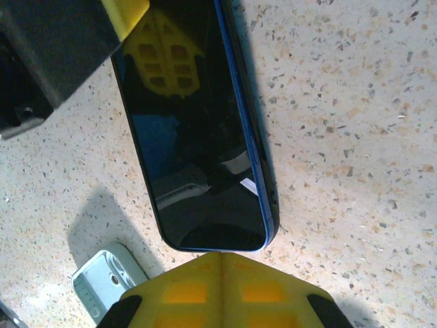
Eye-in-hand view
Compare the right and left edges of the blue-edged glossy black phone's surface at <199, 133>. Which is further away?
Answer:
the left edge
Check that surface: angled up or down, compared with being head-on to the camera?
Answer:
down
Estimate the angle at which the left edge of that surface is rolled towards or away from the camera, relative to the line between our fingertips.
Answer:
25° away from the camera
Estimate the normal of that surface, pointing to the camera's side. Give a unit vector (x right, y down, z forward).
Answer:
[-0.43, 0.23, -0.87]
